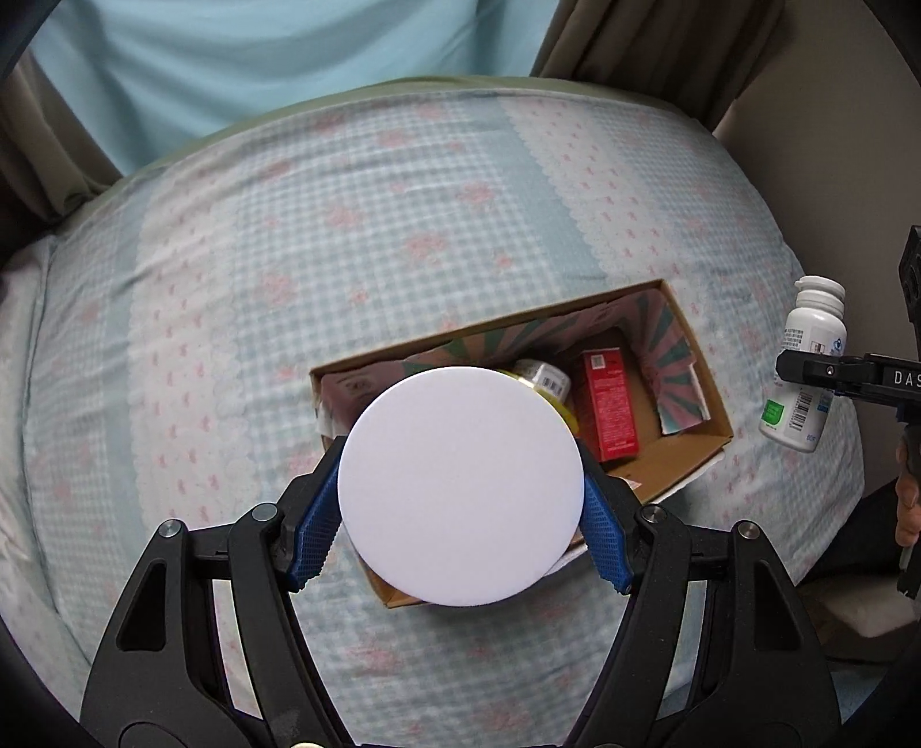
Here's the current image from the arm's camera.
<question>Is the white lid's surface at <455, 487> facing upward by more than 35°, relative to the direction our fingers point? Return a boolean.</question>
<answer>true</answer>
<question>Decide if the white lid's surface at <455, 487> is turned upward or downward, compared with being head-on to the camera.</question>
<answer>up</answer>
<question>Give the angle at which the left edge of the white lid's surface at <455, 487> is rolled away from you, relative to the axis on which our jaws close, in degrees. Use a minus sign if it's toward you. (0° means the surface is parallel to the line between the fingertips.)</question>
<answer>-3</answer>
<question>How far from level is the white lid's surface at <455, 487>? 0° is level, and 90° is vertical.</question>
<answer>11°</answer>
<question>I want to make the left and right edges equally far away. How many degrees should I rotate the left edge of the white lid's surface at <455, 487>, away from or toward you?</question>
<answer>turn it away from me by 3°</answer>
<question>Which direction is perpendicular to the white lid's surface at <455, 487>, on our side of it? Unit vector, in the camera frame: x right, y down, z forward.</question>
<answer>(0.07, -0.45, -0.89)</answer>
